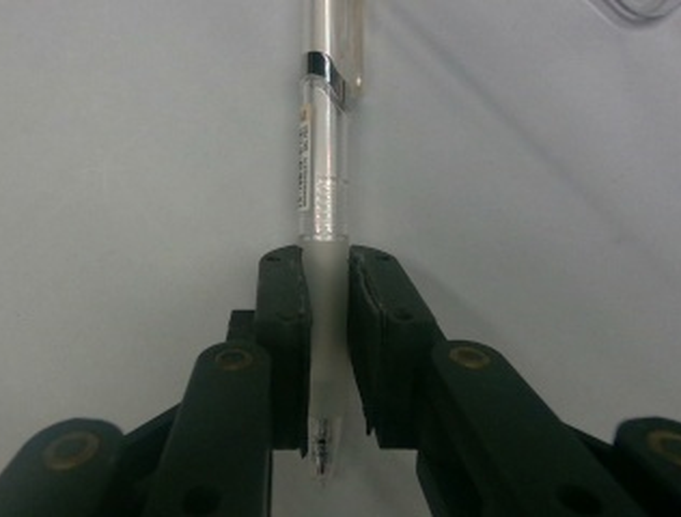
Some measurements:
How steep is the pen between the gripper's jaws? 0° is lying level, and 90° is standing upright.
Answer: 5°.
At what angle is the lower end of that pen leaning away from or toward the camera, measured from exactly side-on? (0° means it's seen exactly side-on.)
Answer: 1° away.
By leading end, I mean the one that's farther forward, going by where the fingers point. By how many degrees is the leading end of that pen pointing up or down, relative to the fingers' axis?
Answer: 74° up.
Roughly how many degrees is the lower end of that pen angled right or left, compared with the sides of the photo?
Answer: 1° right.
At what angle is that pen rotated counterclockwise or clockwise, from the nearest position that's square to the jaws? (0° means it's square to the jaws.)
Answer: 2° counterclockwise.
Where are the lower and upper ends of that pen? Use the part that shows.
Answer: (331, 479) and (320, 0)
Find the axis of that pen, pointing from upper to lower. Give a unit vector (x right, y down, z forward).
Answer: [0.02, 1.00, 0.04]
